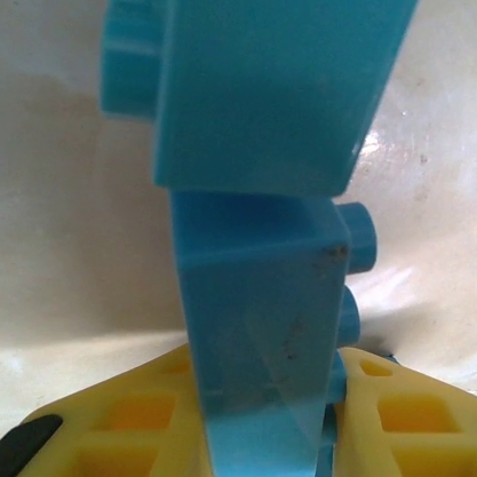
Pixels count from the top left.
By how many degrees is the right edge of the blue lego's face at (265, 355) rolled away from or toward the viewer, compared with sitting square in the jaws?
10 degrees away
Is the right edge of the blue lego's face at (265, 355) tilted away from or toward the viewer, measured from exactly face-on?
away
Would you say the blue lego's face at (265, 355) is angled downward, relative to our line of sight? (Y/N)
Y
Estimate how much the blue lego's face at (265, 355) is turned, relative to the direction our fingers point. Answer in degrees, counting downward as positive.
10
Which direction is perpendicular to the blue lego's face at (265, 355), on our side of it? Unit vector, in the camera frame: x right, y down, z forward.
(0.11, 0.64, -0.76)
